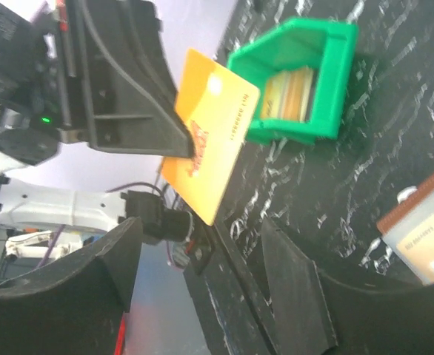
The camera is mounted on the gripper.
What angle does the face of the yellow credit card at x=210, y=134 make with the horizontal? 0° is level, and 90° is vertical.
27 degrees.
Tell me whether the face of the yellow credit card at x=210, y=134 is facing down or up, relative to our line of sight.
Down.
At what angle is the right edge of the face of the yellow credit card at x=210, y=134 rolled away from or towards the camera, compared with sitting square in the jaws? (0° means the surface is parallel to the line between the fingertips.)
Towards by 50 degrees.
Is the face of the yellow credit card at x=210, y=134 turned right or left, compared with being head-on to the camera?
Left.
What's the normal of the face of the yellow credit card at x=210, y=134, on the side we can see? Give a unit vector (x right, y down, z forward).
[-0.74, 0.19, -0.65]
